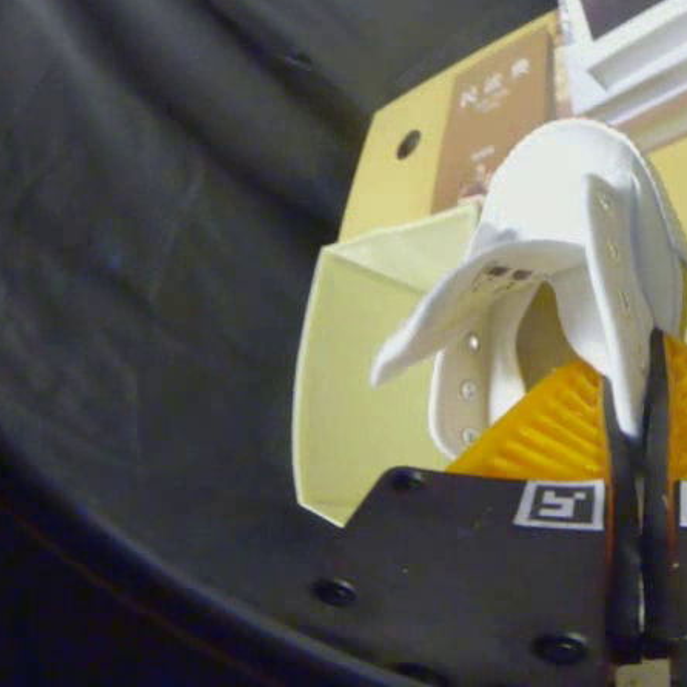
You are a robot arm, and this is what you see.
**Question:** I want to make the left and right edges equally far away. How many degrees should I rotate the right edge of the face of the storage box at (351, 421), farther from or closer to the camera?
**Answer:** turn it 27 degrees closer to the camera

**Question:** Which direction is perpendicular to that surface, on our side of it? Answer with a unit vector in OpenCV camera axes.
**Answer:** [0.45, -0.13, -0.89]

